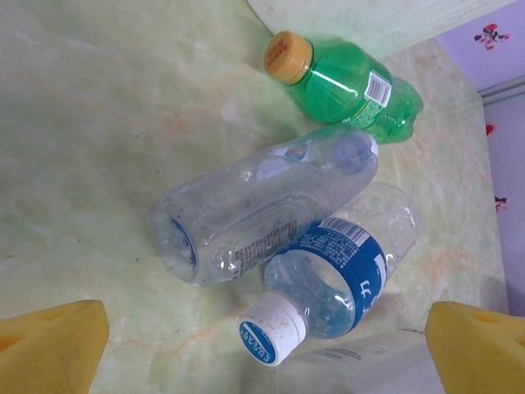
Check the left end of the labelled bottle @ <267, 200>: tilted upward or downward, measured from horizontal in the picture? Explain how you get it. Ends: left <163, 262>; right <372, 137>
Result: Down.
